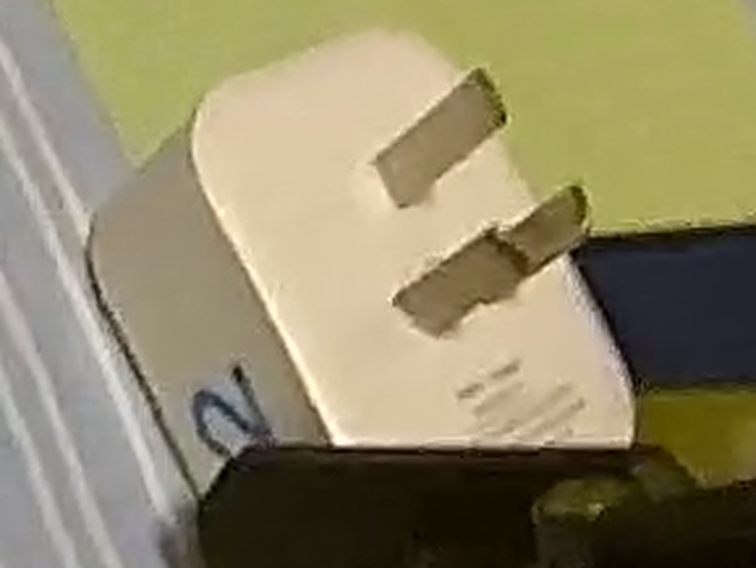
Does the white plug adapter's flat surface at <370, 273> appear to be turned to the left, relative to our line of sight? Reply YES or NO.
NO

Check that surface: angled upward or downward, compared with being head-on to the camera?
Upward

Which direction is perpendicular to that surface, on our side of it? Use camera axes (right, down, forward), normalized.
(0.57, -0.40, -0.72)

